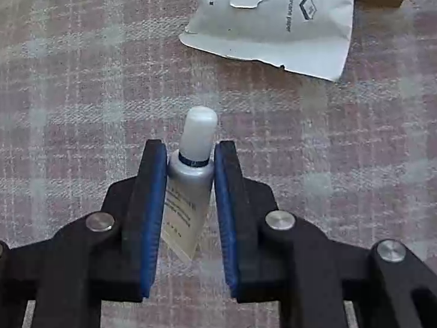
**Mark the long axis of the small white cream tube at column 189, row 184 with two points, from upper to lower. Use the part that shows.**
column 202, row 106 and column 176, row 261

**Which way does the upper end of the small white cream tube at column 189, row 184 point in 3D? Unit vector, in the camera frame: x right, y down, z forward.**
(0.17, -0.84, -0.51)

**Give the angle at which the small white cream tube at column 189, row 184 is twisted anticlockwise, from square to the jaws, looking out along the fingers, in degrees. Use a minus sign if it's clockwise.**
-8

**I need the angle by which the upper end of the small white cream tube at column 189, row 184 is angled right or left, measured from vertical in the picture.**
10° right

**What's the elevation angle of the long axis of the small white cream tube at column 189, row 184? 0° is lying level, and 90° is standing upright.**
24°

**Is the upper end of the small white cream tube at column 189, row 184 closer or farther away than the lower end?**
closer

